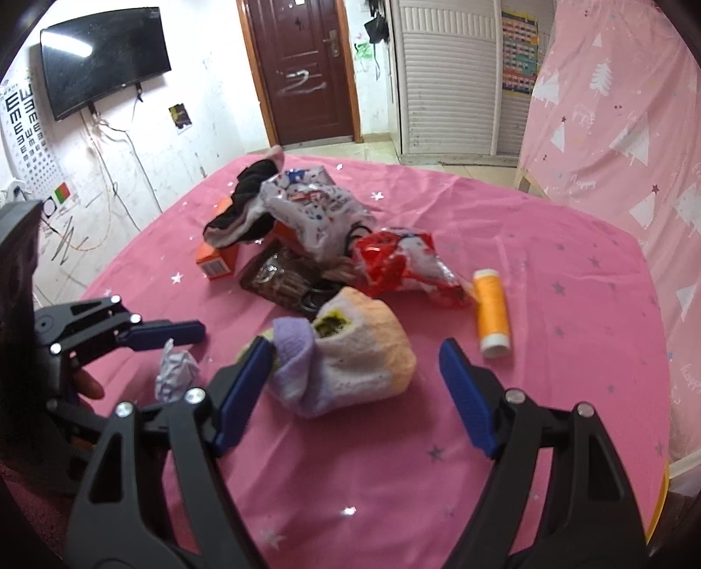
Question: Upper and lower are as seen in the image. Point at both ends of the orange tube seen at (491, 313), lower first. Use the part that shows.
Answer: (496, 357) and (484, 269)

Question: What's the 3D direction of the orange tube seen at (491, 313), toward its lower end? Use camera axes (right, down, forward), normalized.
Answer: [-0.19, 0.75, -0.63]

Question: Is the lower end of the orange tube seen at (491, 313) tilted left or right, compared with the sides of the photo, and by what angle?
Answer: 8 deg right

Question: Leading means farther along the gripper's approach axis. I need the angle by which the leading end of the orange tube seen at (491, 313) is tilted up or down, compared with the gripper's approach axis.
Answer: 33 deg up

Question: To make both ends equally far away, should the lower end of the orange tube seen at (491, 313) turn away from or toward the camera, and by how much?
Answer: turn it 35 deg away from the camera

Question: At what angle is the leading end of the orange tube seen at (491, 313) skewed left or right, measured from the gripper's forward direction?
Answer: 13 deg right

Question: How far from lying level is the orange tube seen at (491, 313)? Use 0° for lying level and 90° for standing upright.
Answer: 0 deg

